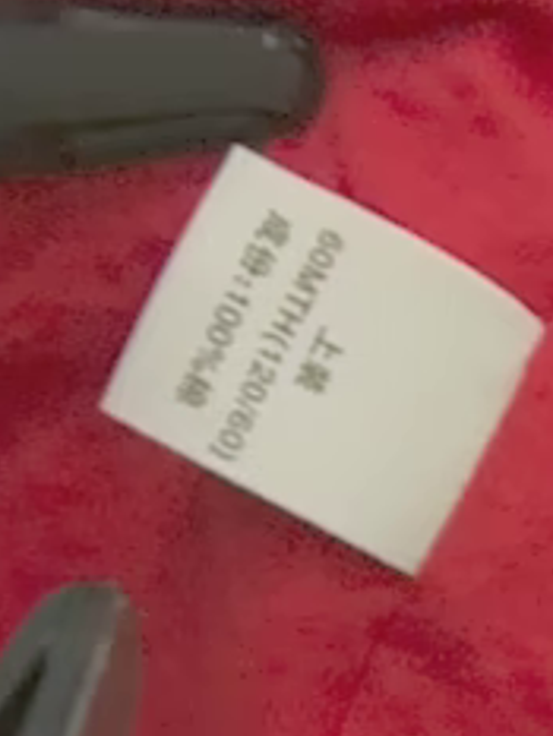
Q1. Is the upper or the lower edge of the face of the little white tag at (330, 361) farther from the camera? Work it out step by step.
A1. Normal (right, down, forward): x=0.11, y=-0.14, z=-0.98
Result: The upper edge.

